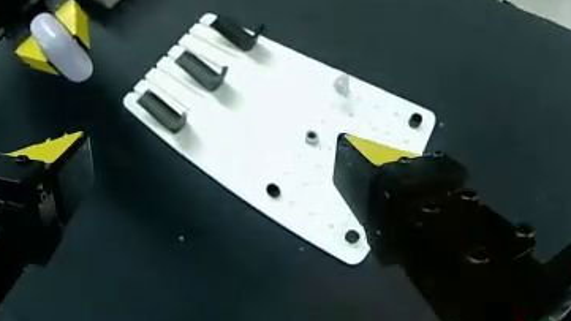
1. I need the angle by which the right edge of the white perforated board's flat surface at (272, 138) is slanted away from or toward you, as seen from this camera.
Toward me by 7°.
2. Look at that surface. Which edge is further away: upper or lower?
The upper edge.
